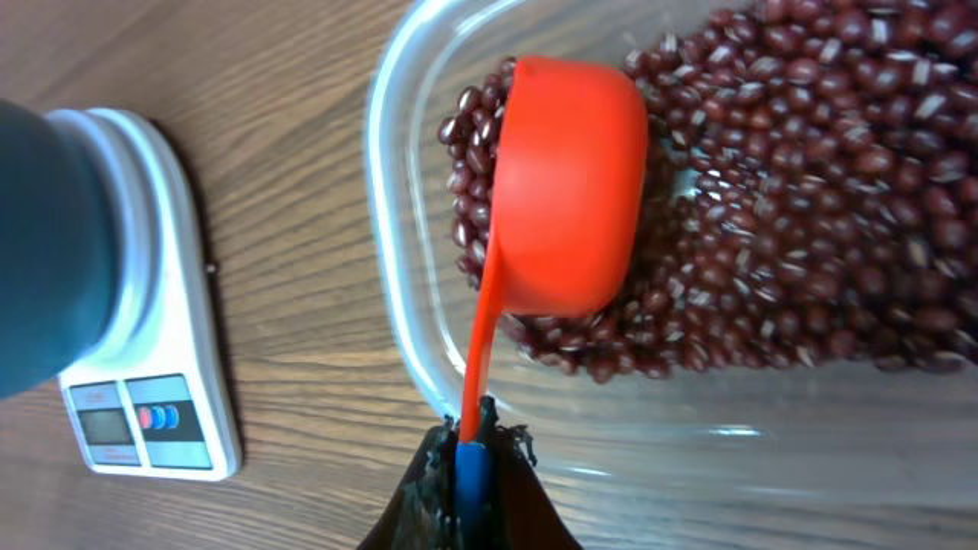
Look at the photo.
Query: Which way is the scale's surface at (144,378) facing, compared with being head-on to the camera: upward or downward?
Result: downward
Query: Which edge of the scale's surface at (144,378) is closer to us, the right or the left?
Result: the right edge
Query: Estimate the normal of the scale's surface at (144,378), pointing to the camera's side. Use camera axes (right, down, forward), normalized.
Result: (-0.43, 0.20, -0.88)
